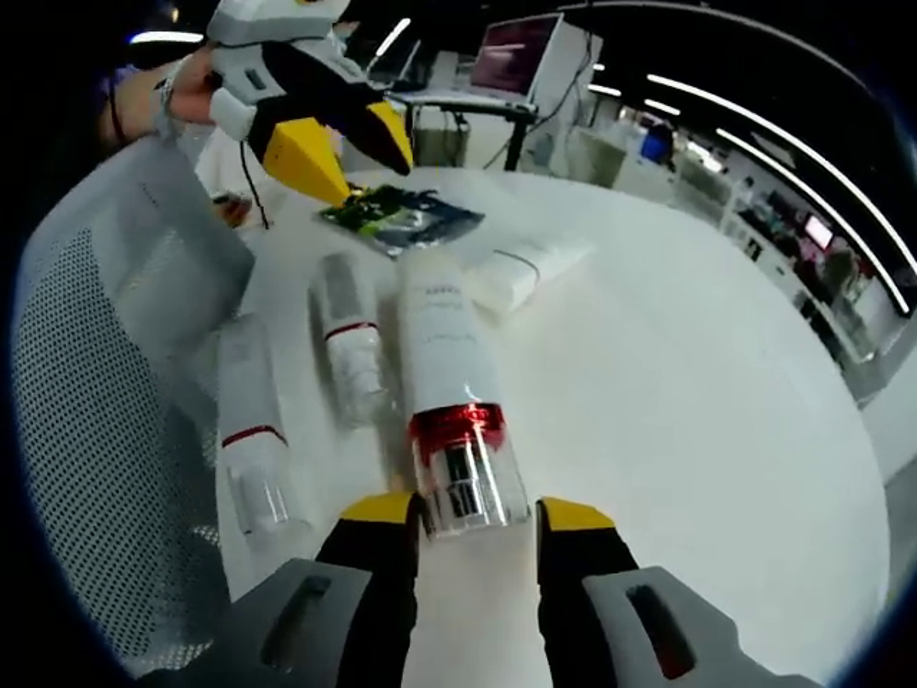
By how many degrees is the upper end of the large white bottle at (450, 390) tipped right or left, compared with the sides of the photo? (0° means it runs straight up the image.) 11° left.
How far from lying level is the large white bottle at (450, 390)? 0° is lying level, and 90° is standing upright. 4°.
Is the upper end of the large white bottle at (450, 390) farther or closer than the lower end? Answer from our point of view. Farther.
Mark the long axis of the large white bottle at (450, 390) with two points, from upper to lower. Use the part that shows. (426, 248) and (480, 531)
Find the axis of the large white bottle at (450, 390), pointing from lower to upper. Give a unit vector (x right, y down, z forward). x=-0.17, y=-0.79, z=0.59
